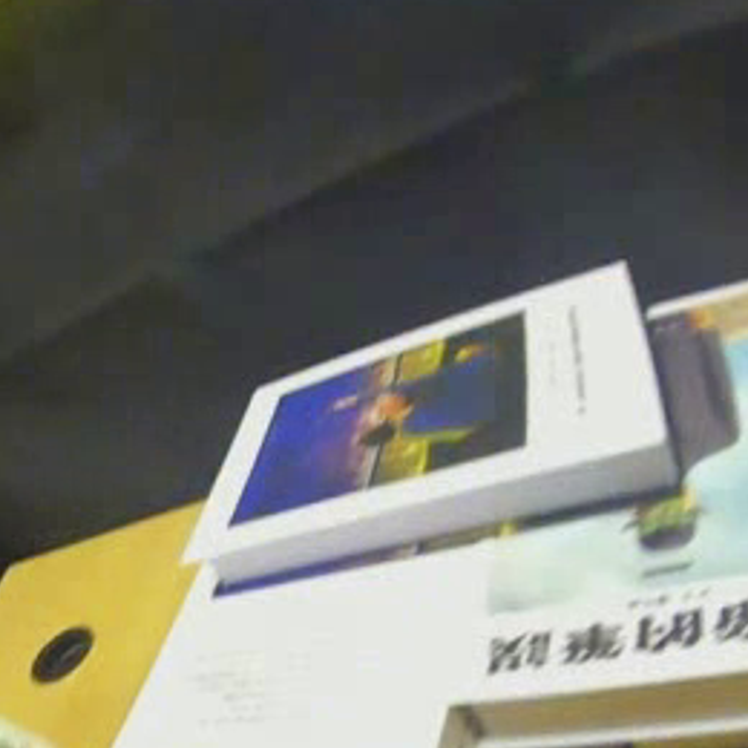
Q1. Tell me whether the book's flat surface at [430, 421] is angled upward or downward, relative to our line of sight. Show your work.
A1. Normal (right, down, forward): [-0.49, -0.77, -0.41]
Result: upward

